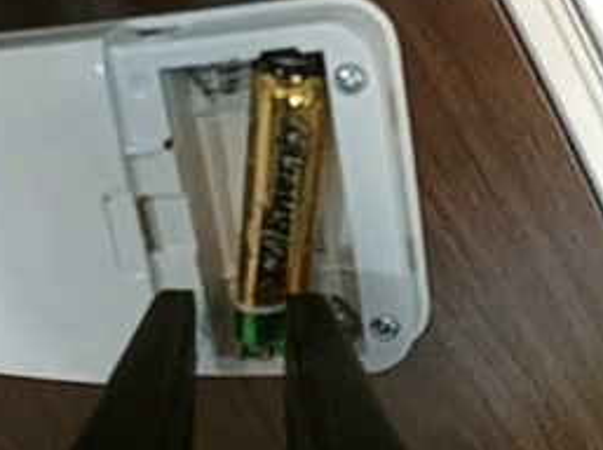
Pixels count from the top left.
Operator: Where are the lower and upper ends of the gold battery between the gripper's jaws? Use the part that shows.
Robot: (258,355) and (298,53)
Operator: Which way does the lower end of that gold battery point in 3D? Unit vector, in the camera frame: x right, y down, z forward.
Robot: x=-0.12, y=0.89, z=0.44
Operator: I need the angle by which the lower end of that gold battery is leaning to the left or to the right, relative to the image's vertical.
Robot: 8° left
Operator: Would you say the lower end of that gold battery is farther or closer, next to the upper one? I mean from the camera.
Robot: farther
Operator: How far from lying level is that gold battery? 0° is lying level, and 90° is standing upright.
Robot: 2°
